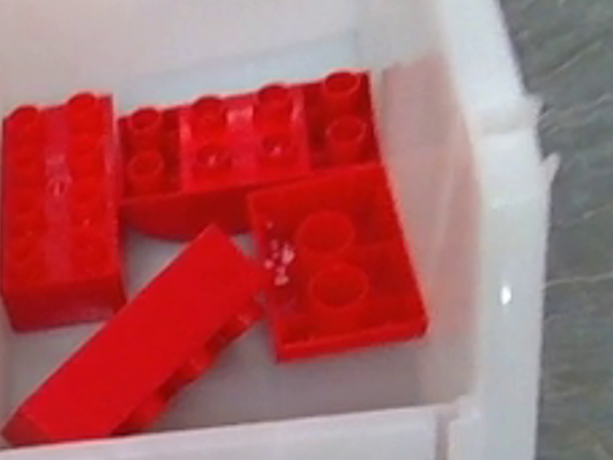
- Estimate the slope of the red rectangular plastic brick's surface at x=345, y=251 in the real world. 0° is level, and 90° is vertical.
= 1 degree
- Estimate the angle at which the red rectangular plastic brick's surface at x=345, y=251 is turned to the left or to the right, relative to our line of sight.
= 0 degrees
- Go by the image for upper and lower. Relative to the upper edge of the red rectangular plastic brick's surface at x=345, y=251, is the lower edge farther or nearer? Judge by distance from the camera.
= nearer
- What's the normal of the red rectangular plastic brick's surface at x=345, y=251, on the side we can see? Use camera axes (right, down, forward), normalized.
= [-0.03, -0.63, -0.78]
